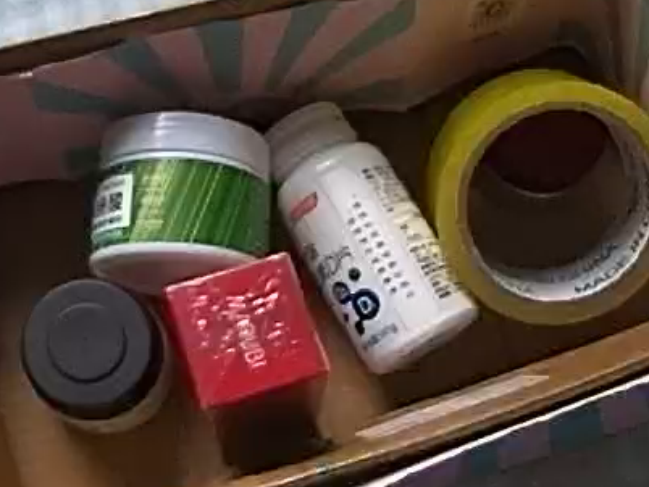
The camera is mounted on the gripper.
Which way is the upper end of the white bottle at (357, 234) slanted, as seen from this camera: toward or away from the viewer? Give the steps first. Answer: Ends: upper (294, 111); lower (421, 356)
Axis, lower to upper (right, down, forward): x=-0.43, y=-0.85, z=0.30
Result: away
